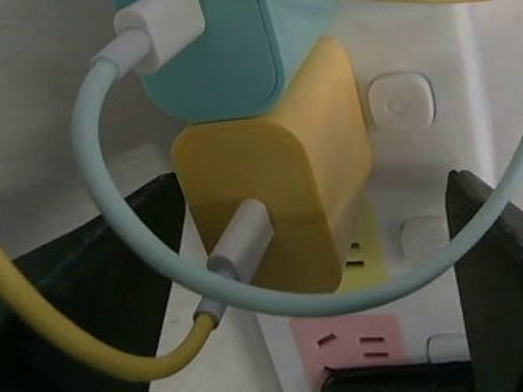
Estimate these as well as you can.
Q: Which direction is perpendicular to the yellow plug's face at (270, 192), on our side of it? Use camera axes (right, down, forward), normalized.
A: [-0.29, 0.53, -0.80]
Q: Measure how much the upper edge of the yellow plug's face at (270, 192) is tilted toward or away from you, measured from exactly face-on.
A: 33° toward me
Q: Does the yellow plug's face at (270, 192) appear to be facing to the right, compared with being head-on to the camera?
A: no
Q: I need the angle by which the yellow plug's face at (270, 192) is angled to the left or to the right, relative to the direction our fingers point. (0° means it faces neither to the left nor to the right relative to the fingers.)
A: 11° to the left
